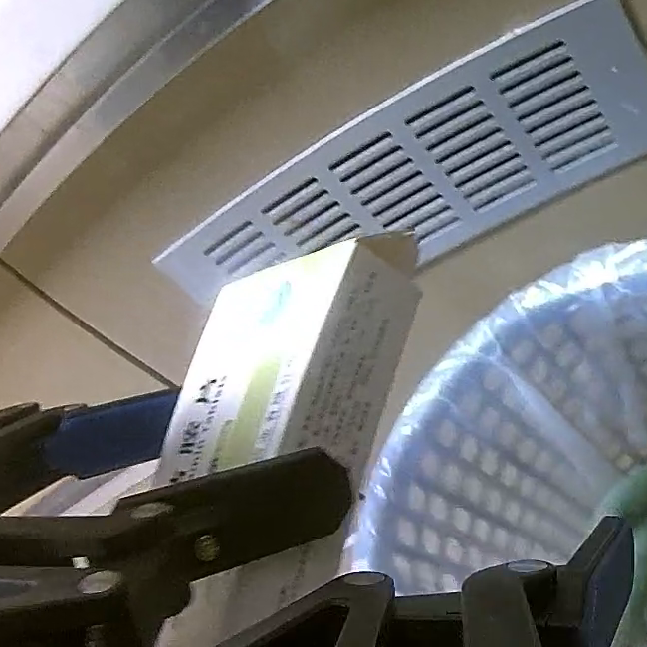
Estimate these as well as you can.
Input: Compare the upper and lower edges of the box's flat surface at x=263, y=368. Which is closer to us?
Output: Lower.
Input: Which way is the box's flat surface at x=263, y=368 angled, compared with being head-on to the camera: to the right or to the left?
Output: Left.
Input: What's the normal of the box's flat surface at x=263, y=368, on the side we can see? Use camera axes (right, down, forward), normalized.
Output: [-0.70, -0.52, -0.50]
